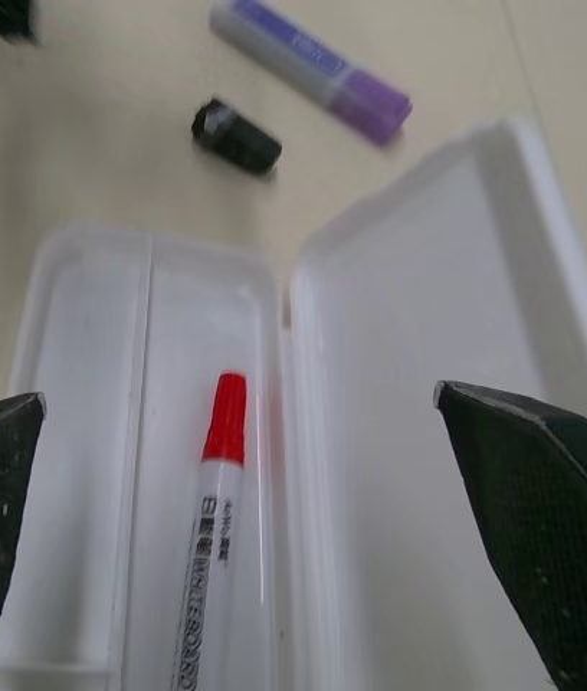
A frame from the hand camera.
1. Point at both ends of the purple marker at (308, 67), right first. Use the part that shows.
(402, 124) and (212, 9)
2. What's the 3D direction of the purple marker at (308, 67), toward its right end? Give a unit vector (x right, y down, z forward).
(0.82, 0.57, 0.02)
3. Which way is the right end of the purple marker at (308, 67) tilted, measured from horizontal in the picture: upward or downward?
down
